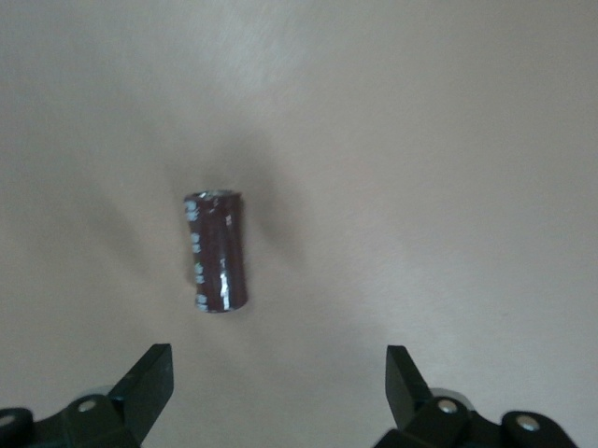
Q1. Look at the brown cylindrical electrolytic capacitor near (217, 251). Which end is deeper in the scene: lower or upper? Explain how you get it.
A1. Ends: lower (221, 312); upper (213, 190)
Axis, upper to lower (right, down, forward): [0.03, 0.99, 0.14]
Result: lower

